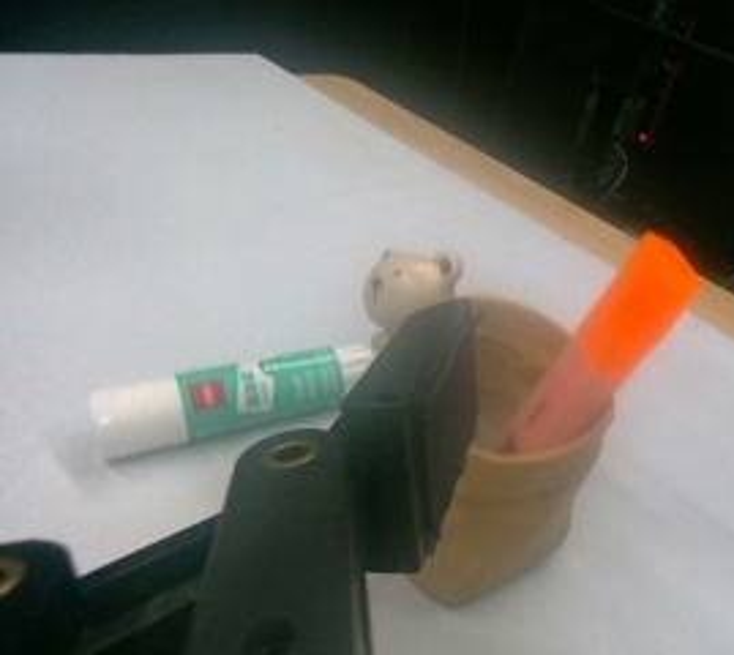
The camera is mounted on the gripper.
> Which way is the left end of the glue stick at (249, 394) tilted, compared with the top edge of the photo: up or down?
down
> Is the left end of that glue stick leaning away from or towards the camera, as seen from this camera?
towards
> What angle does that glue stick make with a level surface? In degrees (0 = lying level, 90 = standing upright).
1°
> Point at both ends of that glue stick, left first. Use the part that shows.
(95, 431) and (374, 363)
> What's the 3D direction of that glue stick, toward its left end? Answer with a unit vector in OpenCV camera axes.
(-0.92, 0.20, -0.33)
